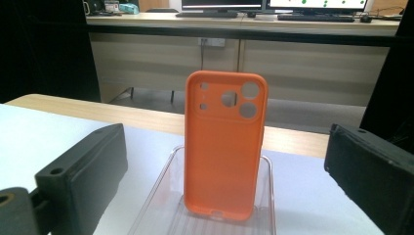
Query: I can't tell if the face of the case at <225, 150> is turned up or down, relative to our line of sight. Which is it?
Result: down
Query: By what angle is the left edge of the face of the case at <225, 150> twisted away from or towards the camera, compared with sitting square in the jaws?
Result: away from the camera by 11 degrees
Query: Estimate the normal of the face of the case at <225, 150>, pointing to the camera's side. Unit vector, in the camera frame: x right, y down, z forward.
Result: (-0.18, 0.25, -0.95)
